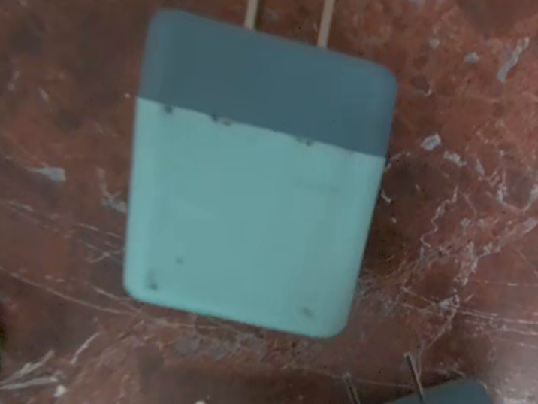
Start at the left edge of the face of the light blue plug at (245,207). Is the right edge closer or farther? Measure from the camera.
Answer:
Closer
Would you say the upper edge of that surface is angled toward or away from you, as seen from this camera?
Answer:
Toward
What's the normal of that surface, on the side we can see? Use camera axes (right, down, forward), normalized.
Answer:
(-0.17, 0.14, -0.98)
